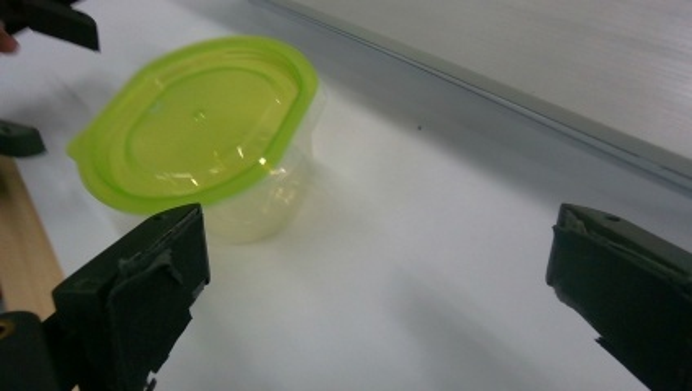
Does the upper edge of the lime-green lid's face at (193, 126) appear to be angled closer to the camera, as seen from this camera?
No
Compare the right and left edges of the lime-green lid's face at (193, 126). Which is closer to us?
Right
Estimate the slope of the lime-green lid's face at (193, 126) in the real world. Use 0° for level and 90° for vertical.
2°
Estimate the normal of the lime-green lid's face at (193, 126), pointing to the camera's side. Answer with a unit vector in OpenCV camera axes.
x=-0.15, y=-0.50, z=-0.85
